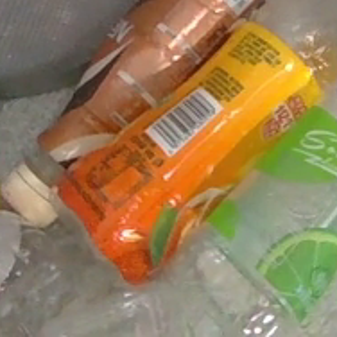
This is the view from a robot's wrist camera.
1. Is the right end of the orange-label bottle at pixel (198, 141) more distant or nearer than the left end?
More distant.
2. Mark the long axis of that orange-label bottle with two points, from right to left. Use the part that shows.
(292, 50) and (93, 242)
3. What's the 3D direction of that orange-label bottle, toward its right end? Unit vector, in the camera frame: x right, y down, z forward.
(0.73, -0.68, 0.09)
